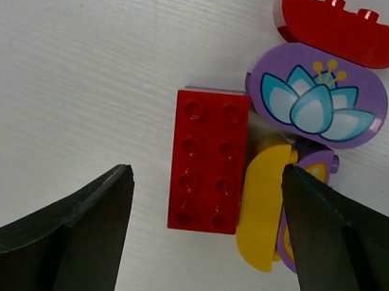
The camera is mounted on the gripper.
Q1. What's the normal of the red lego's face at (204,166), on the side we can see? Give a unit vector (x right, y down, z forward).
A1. [-0.10, 0.21, -0.97]

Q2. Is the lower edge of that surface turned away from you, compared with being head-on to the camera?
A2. Yes.

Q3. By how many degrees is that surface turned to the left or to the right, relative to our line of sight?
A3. 4 degrees left.

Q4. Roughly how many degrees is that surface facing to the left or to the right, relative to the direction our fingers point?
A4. 4 degrees left.

